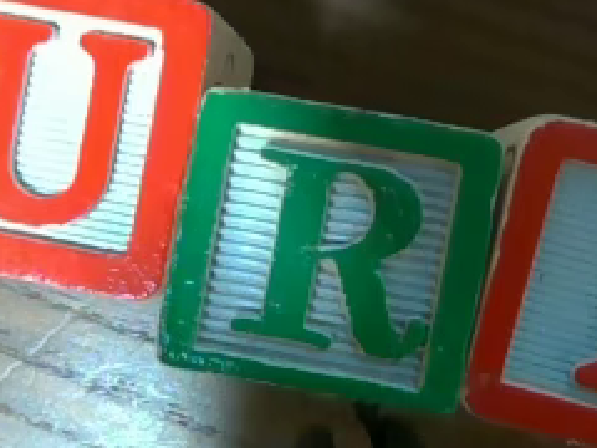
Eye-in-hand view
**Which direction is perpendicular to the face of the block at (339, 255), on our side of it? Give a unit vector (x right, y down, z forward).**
x=-0.11, y=0.07, z=-0.99

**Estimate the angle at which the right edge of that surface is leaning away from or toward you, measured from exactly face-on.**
3° toward

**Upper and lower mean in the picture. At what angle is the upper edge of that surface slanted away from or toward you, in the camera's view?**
6° toward

